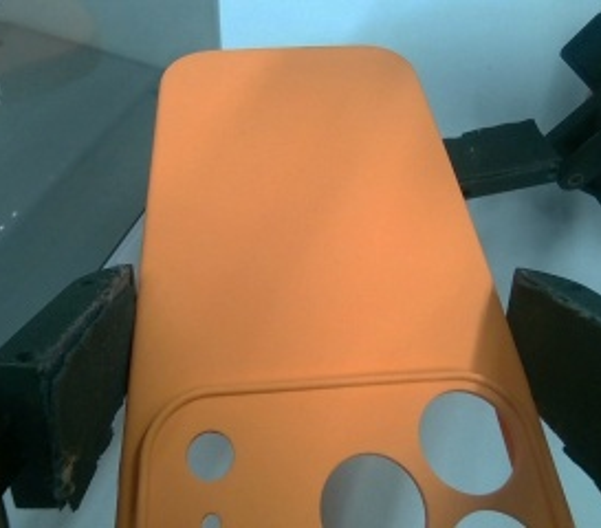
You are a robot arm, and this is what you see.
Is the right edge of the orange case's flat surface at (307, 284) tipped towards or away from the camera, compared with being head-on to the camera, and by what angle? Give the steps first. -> Normal (right, down, forward): x=0.05, y=-0.51, z=-0.86
Result: 4° away from the camera.
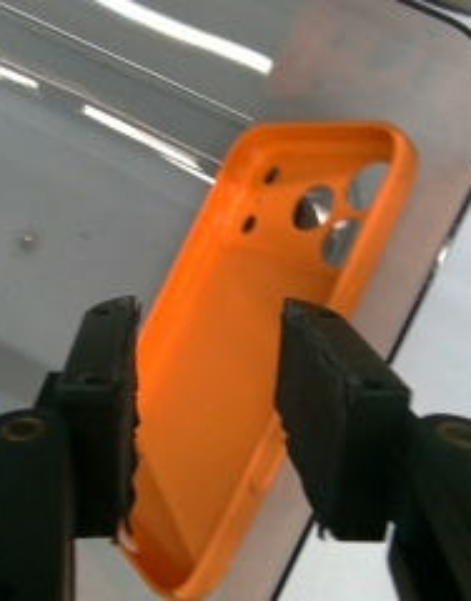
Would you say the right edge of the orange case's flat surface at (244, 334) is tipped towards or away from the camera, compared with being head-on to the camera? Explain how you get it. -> Normal (right, down, forward): x=-0.62, y=-0.35, z=-0.70
Result: Towards the camera.
